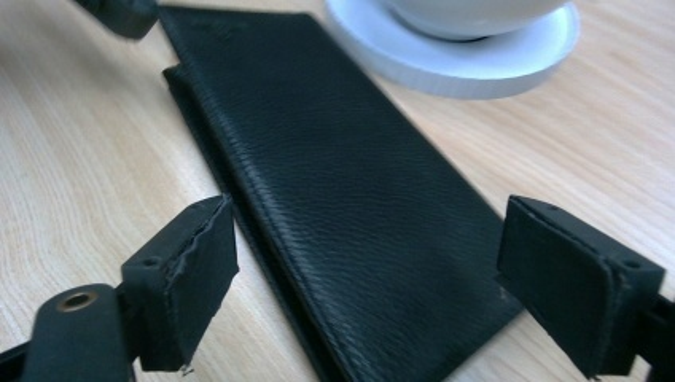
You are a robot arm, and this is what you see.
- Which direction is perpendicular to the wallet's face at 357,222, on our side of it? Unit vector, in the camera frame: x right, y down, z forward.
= x=0.15, y=-0.54, z=-0.83
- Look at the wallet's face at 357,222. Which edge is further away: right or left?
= right
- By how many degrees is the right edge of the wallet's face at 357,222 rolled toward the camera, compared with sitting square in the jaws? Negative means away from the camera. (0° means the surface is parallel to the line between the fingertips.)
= -8
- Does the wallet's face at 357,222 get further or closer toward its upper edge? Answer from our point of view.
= further
